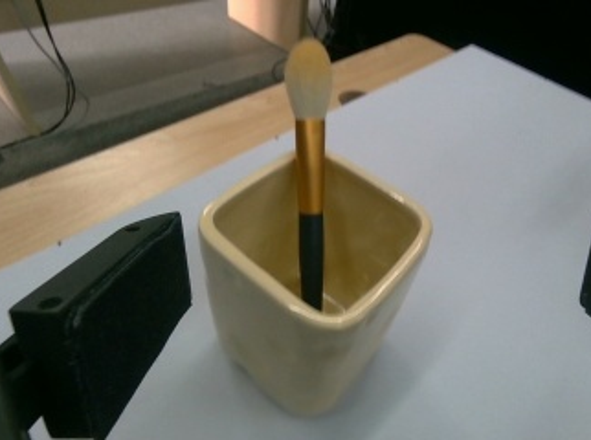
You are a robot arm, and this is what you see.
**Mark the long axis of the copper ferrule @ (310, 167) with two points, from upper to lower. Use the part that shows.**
(311, 119) and (310, 213)

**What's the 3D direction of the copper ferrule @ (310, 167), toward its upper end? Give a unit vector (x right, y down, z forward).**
x=-0.01, y=-0.98, z=-0.22

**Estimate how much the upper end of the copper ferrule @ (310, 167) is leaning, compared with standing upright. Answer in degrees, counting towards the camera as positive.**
-35

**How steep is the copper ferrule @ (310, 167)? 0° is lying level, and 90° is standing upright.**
54°.

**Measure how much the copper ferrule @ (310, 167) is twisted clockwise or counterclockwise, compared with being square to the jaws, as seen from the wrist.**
1° clockwise.

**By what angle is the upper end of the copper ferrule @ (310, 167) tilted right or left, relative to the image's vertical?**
0°.

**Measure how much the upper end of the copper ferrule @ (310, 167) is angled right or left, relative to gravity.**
7° left.

